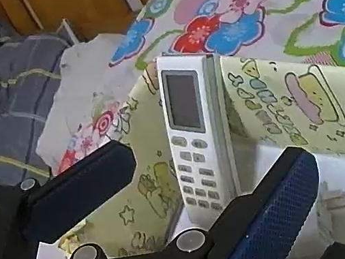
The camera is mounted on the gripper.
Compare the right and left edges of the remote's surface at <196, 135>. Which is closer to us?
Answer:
the right edge
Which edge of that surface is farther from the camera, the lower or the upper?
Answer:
the lower edge
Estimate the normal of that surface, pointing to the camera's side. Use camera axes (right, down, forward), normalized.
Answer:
[-0.68, 0.29, -0.67]
